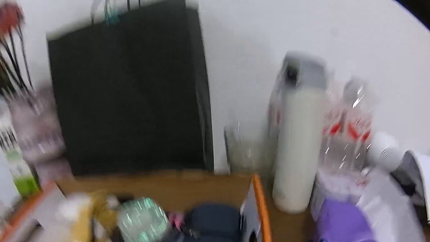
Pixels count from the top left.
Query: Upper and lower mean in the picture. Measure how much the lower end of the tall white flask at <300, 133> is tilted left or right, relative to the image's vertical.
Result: 5 deg left
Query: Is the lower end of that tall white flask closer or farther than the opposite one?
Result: Farther
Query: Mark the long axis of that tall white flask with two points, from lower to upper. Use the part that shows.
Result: <288, 212> and <303, 55>
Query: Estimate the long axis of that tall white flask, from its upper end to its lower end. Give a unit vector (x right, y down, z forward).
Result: (0.06, 0.95, 0.30)
